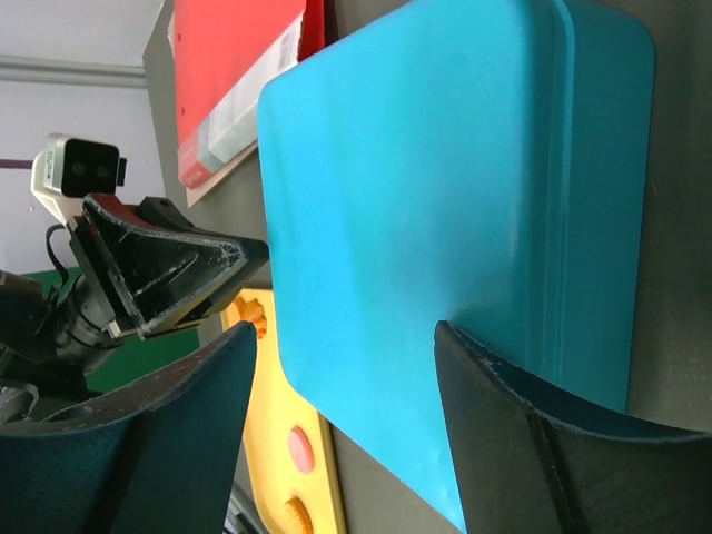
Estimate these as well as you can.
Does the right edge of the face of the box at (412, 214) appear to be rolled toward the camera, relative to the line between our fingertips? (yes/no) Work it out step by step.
Normal (right, down, forward): (-0.83, 0.16, -0.53)
Line between the fingertips: (1.00, 0.01, 0.01)
Result: yes
